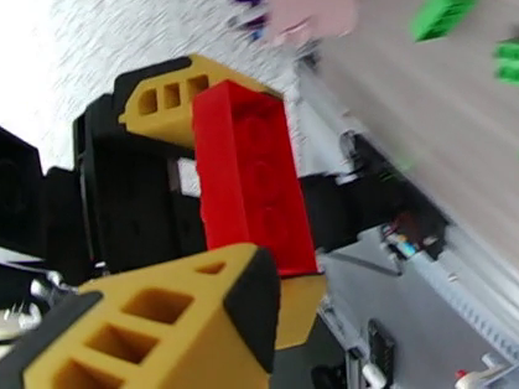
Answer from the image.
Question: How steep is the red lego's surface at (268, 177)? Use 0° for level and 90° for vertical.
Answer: 62°

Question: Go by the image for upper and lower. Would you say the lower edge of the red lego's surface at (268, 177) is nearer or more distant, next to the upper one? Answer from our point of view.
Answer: Nearer

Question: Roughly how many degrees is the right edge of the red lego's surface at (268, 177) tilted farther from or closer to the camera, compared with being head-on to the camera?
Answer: 39° farther from the camera

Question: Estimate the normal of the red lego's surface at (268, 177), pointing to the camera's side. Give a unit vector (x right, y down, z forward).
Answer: x=0.58, y=-0.29, z=-0.76

